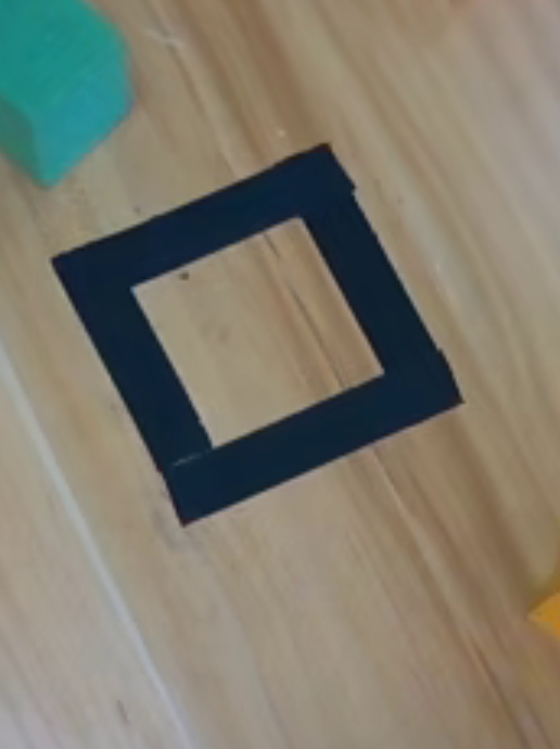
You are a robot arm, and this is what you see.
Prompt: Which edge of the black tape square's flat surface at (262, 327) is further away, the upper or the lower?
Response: Upper

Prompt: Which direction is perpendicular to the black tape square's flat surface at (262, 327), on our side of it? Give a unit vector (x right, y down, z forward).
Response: (0.07, -0.38, -0.92)

